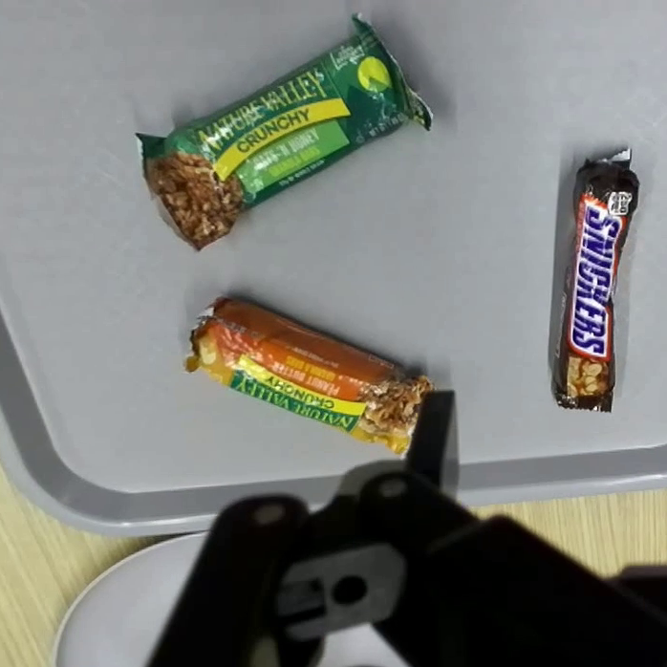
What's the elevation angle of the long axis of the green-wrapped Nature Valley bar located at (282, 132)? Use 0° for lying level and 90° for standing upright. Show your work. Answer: Ends: right (402, 61); left (157, 206)
Axis, left to right (right, down, forward): x=0.81, y=-0.44, z=-0.37
Up: x=-0.15, y=0.41, z=-0.90
Result: 2°
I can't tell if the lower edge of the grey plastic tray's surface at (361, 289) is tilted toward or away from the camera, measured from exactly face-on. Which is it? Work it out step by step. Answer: Normal (right, down, forward): x=-0.14, y=0.40, z=-0.90
Result: away from the camera
